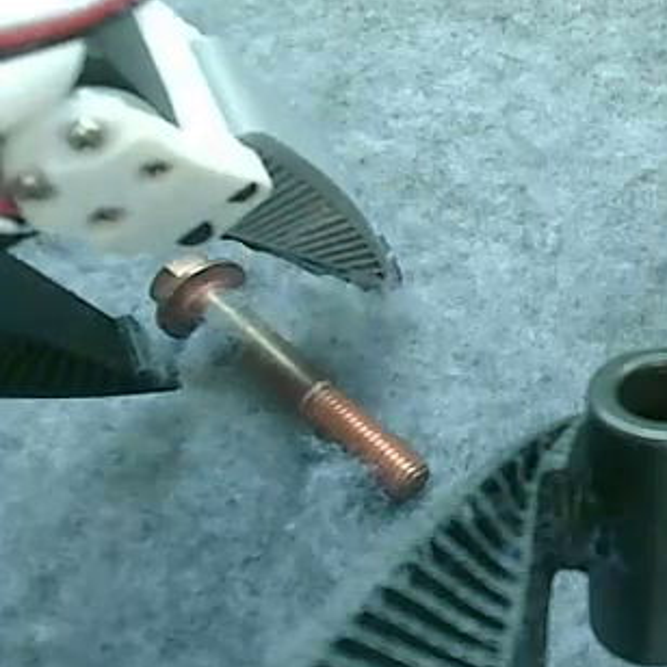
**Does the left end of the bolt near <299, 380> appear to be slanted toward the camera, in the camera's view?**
no

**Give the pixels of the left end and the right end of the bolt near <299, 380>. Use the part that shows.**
<166, 265> and <422, 487>

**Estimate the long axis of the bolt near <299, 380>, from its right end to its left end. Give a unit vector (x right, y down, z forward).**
x=-0.65, y=-0.59, z=0.48

